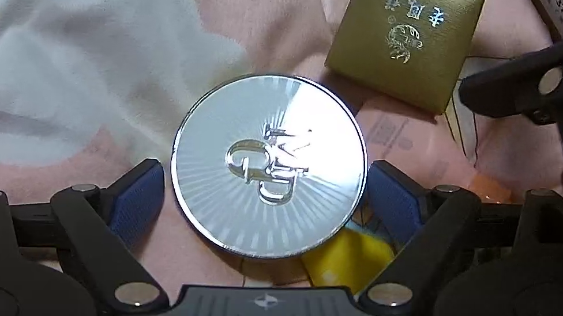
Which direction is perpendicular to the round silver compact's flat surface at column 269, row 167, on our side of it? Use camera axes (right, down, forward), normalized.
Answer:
x=0.02, y=-0.27, z=-0.96
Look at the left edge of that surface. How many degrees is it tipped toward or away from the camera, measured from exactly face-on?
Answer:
0 deg
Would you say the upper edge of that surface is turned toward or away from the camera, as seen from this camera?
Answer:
away
